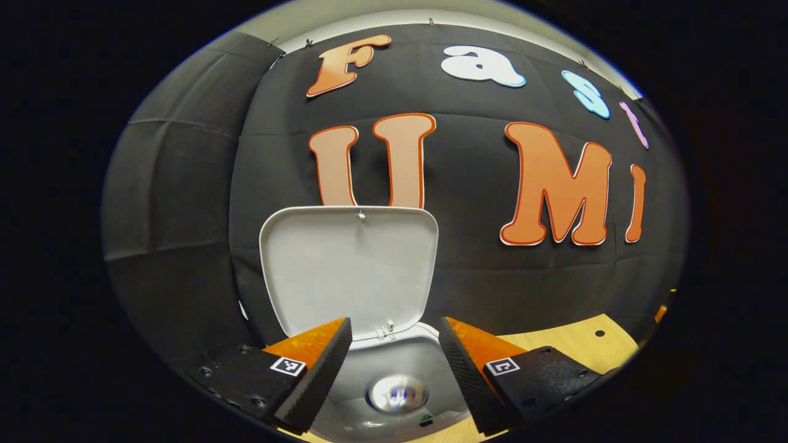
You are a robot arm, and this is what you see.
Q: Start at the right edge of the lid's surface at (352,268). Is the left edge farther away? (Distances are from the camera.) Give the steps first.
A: Normal (right, down, forward): [0.47, 0.19, -0.86]
Result: No
